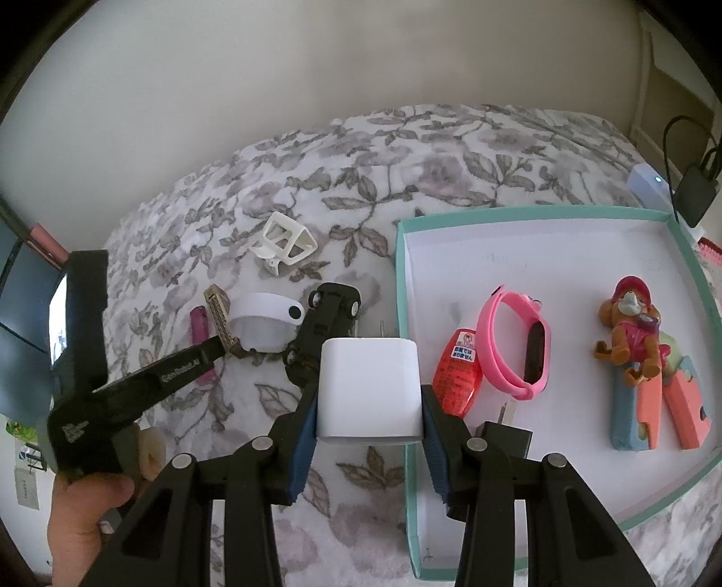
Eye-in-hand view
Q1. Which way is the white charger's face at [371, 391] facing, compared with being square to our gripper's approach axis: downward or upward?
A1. upward

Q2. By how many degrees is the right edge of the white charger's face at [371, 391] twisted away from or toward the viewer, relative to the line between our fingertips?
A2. 0°

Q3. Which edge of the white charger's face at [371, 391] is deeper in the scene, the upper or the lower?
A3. the upper edge

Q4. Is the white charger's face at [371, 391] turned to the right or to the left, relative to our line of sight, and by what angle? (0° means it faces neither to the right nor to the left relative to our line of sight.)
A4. 2° to the right

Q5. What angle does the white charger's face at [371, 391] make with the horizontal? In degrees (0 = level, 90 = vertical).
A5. 16°

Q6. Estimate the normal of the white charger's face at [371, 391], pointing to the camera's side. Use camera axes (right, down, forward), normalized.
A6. [0.00, -0.58, -0.82]

